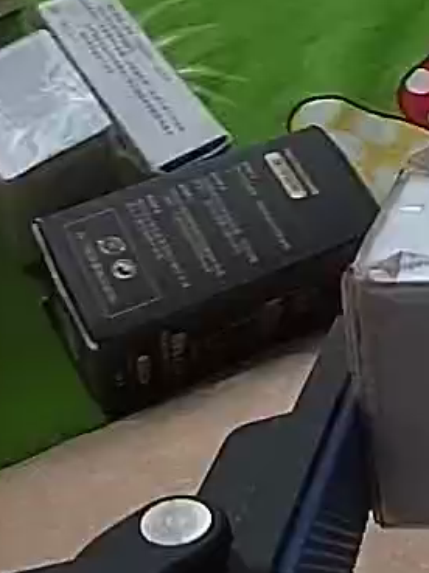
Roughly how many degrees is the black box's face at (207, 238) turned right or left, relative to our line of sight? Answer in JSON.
{"direction": "right", "degrees": 4}
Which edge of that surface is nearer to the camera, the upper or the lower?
lower
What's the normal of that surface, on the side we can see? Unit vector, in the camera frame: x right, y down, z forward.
(0.06, -0.52, -0.85)
